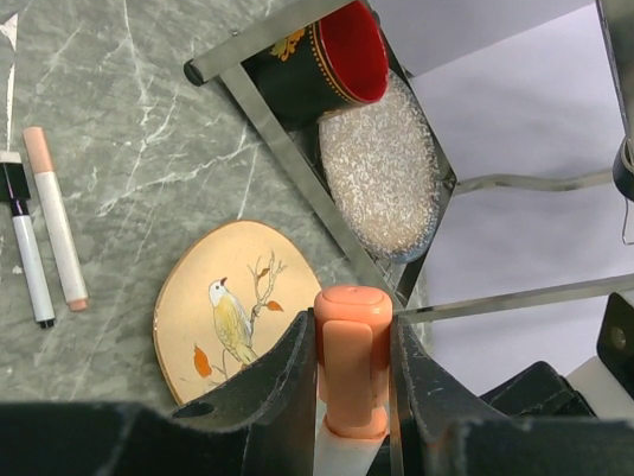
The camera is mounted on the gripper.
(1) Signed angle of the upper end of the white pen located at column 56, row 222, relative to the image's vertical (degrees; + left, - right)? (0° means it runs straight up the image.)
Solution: 15
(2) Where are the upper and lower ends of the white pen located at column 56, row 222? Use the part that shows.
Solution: column 31, row 127 and column 80, row 310
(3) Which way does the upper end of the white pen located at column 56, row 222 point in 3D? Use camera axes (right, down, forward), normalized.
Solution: x=-0.23, y=-0.97, z=0.04
